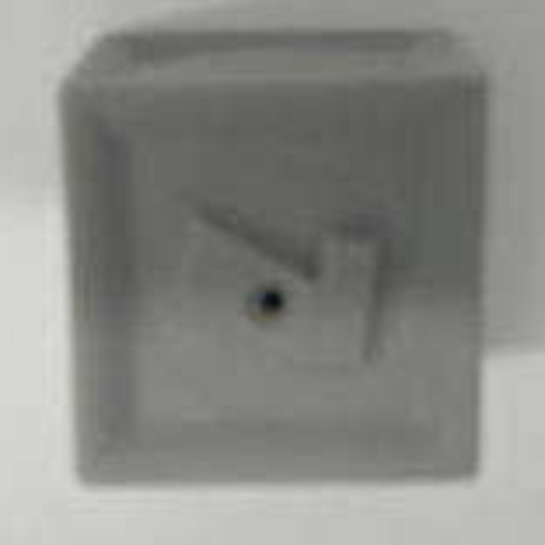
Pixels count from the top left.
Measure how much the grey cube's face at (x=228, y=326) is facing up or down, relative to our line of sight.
15 degrees down
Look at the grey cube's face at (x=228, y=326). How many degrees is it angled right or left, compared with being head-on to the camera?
1 degree left
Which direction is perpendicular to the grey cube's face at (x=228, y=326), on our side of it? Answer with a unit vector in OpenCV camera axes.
(0.01, 0.24, -0.97)
